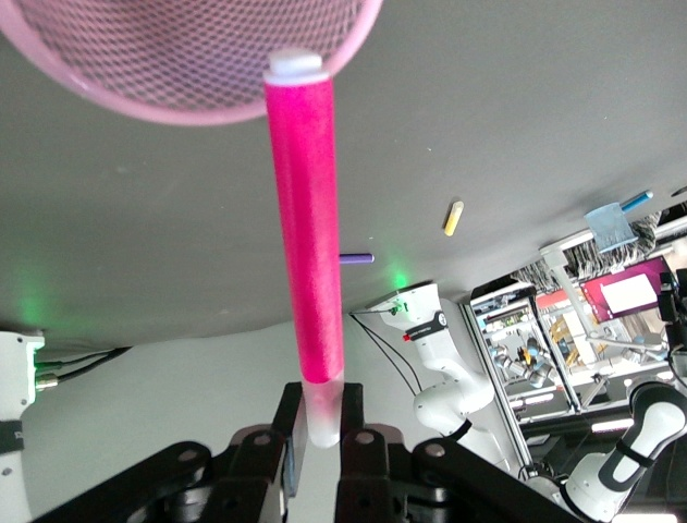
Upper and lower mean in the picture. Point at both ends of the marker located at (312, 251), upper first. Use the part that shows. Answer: (296, 49) and (327, 447)
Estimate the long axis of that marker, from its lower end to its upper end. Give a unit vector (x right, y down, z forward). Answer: (-0.01, -0.77, -0.64)
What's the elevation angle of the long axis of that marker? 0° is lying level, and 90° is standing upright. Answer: 33 degrees.
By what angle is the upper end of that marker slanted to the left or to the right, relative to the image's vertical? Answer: 5 degrees left.
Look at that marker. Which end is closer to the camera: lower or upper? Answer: Upper.
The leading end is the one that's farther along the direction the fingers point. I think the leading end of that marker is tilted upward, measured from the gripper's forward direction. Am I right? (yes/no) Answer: No.
